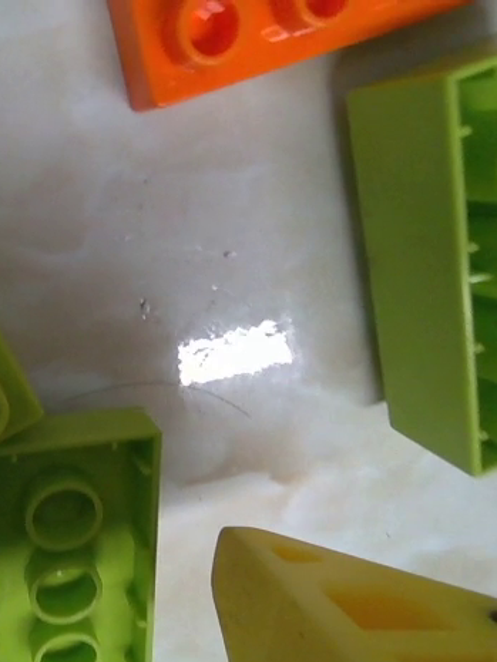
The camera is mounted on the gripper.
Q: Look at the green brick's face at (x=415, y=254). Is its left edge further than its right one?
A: yes
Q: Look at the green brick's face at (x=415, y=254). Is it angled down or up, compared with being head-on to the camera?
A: down
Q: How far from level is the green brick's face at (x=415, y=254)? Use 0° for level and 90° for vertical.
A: 88 degrees
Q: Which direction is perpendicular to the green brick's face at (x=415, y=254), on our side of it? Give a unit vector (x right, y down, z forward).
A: x=-0.84, y=0.37, z=-0.41
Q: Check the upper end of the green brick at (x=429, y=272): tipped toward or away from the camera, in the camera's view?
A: toward
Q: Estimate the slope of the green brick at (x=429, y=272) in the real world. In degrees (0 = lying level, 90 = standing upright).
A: 1 degree
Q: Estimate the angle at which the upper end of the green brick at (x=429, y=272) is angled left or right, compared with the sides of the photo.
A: left by 5 degrees
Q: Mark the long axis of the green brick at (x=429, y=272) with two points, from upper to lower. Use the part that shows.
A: (x=412, y=65) and (x=446, y=471)
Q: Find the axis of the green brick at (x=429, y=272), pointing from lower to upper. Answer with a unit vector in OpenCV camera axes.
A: x=-0.18, y=-0.90, z=-0.40
